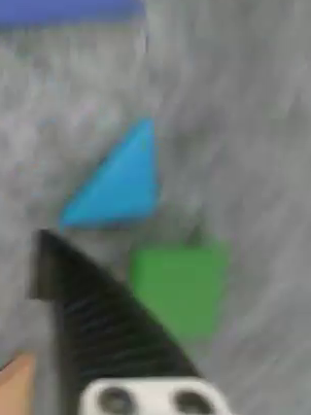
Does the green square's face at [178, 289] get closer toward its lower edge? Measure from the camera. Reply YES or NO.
NO
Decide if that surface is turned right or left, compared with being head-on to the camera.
Right.
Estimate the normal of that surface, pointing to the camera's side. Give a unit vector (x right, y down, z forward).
(0.43, 0.22, -0.88)
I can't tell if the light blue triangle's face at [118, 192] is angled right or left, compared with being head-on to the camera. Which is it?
Right.
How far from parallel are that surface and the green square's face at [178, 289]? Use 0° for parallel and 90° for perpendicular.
4°.
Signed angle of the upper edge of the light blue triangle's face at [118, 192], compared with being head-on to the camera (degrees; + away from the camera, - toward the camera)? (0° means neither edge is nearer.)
-15
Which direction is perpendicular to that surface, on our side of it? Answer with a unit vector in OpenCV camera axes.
(0.39, 0.28, -0.88)
